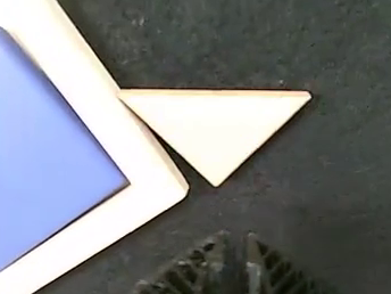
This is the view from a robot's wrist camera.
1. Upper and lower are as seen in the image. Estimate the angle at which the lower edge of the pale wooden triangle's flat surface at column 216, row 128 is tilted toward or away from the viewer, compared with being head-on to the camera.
Away by 16 degrees
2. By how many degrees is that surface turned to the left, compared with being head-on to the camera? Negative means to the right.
0
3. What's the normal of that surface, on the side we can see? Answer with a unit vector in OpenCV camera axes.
(-0.04, 0.31, -0.95)
